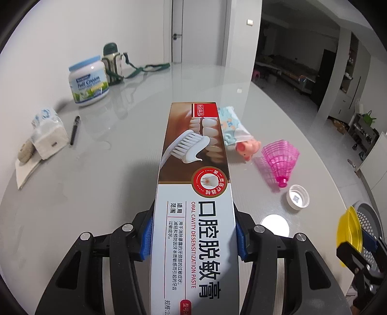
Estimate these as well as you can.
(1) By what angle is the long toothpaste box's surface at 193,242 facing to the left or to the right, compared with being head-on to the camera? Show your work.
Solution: Normal (right, down, forward): x=-0.03, y=-0.66, z=-0.75
Result: 2° left
